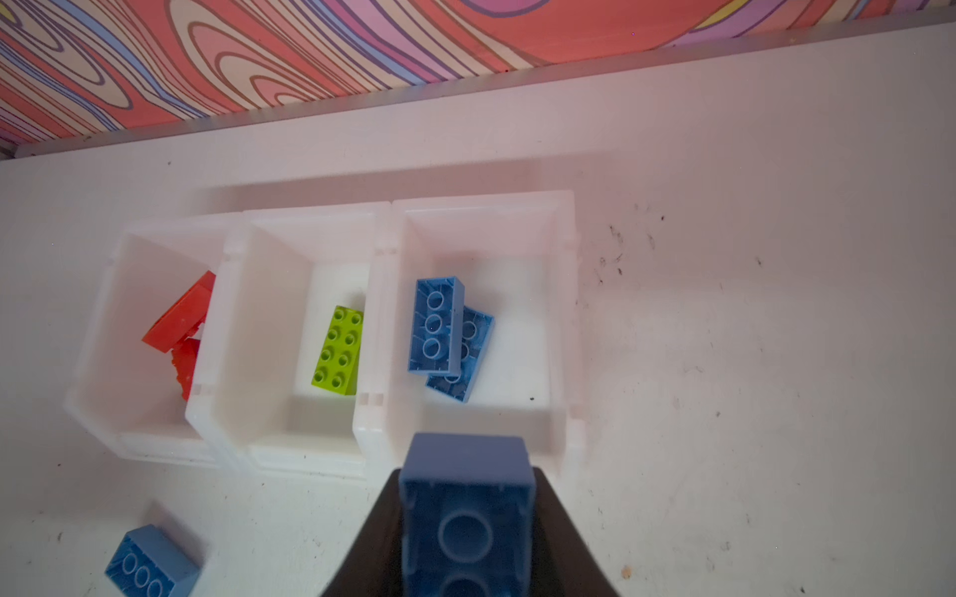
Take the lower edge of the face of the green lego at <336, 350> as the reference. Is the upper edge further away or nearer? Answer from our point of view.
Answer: further away
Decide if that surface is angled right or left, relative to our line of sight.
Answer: left
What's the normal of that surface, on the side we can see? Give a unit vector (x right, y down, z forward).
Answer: [-0.14, -0.25, -0.96]
